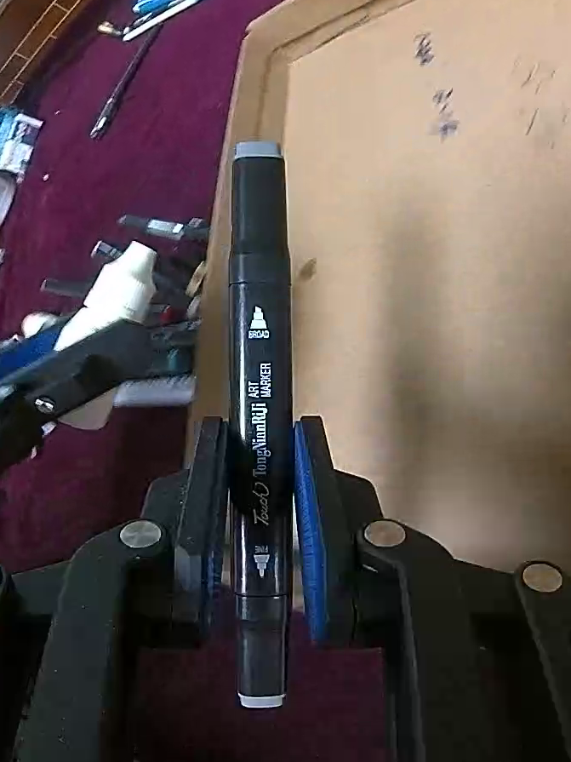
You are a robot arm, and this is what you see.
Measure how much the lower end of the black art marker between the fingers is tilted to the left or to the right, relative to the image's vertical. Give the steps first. Ends: lower (263, 707); upper (257, 141)
Result: 1° right.
